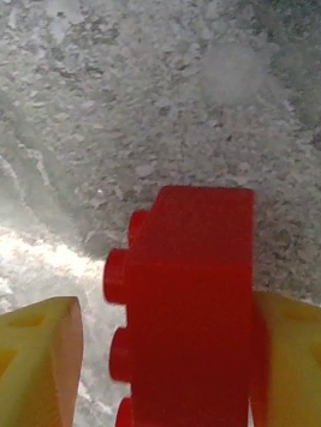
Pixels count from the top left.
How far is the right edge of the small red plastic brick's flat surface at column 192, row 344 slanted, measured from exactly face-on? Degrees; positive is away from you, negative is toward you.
-5
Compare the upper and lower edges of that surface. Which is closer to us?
Upper
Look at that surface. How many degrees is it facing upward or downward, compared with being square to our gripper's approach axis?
Up by 8°
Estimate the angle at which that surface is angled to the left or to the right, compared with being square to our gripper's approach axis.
Left by 8°
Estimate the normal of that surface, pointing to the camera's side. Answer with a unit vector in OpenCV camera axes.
(-0.13, 0.44, -0.89)
